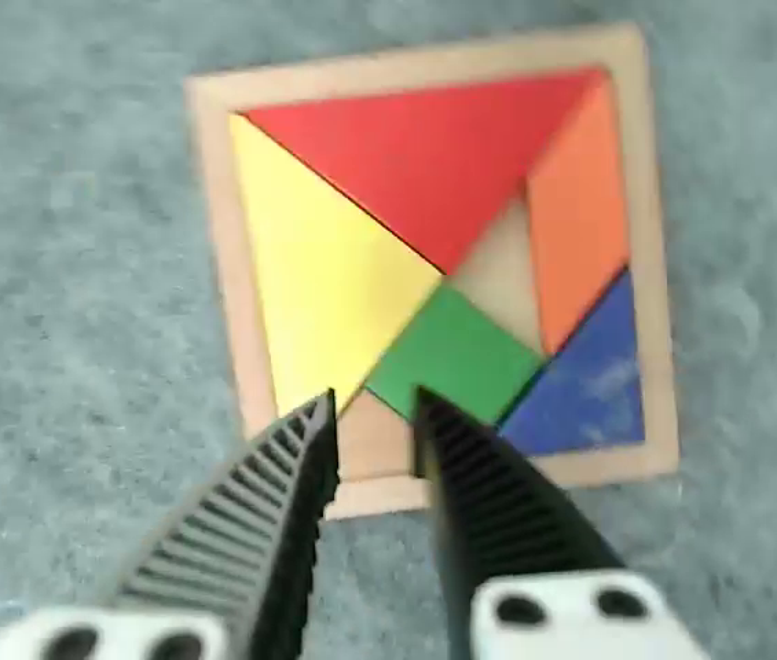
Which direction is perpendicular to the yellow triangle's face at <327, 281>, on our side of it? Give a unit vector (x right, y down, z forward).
[0.02, 0.09, -1.00]

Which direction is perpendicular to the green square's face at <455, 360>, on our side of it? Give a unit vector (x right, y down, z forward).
[0.05, 0.10, -0.99]

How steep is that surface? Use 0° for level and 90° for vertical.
2°

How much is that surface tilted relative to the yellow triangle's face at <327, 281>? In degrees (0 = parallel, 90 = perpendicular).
2°

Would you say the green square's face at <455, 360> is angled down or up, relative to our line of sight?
down

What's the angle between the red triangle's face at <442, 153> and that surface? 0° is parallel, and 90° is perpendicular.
1°

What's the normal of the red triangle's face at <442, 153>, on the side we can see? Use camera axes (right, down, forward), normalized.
[0.04, 0.08, -1.00]

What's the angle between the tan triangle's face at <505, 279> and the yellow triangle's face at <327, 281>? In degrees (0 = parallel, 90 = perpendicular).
3°

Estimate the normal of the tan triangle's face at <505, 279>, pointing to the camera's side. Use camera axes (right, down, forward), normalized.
[0.00, 0.13, -0.99]

